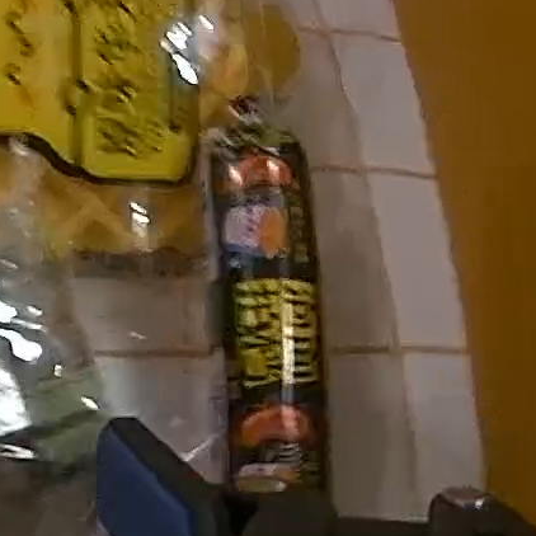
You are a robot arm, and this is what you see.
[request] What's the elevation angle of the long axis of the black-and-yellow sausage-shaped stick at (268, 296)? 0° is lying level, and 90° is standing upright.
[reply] 8°
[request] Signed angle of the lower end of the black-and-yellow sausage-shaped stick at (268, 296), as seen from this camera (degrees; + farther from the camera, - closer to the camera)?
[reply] -23
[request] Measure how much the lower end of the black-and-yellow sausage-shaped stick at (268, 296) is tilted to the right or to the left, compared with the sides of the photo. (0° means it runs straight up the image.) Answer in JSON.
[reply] {"direction": "right", "degrees": 5}
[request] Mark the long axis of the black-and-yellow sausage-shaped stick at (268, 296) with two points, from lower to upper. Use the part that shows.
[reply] (280, 492) and (246, 101)
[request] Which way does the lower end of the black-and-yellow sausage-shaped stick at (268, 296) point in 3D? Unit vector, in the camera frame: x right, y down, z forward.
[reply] [0.10, 0.91, -0.40]
